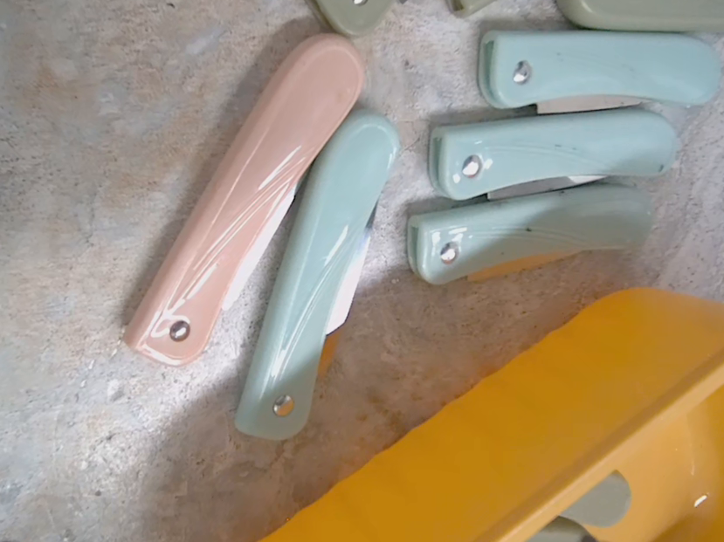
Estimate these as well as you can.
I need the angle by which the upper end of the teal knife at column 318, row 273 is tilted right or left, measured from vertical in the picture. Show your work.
Ends: upper column 371, row 112; lower column 263, row 440
Result: 18° right.
